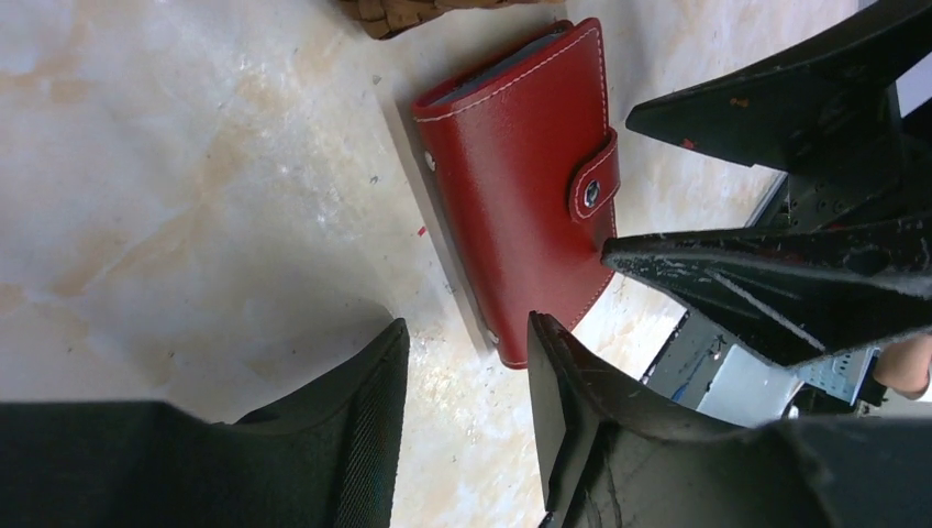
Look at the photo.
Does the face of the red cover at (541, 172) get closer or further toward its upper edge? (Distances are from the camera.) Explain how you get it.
Normal (right, down, forward): x=0.64, y=0.30, z=-0.71
Result: Closer
